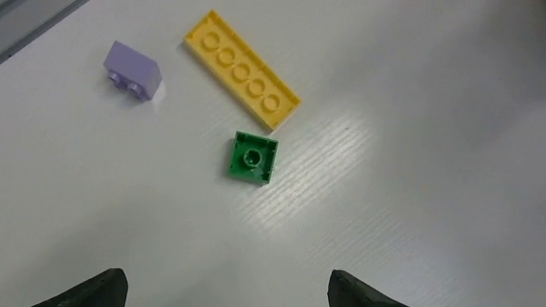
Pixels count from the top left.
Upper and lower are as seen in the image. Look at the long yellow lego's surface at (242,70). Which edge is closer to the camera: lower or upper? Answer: Lower
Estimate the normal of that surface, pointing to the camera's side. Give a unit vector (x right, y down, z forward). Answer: x=0.17, y=-0.14, z=-0.98
